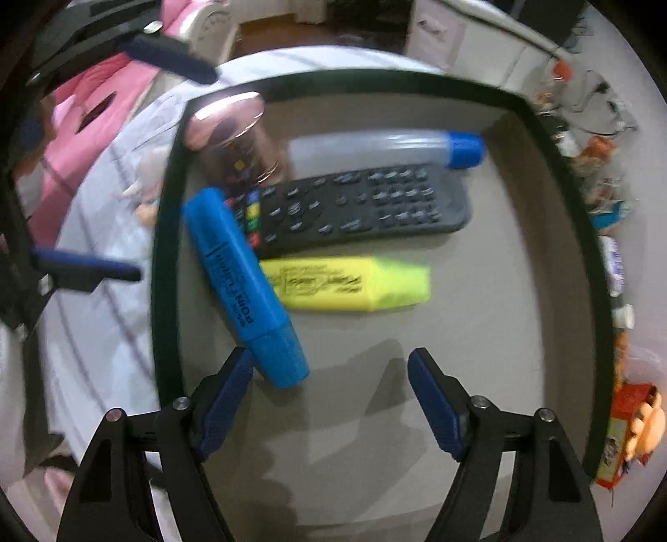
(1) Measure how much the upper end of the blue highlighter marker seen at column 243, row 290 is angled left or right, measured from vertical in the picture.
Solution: 26 degrees left.
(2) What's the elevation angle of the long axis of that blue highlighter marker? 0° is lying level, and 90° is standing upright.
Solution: 10 degrees.
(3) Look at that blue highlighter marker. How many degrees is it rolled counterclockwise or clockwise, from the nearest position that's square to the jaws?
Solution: 29 degrees counterclockwise.
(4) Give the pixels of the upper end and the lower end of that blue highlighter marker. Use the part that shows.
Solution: column 199, row 190 and column 296, row 385
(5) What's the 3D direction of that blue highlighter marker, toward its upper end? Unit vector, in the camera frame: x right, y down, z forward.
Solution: x=-0.47, y=-0.88, z=0.02
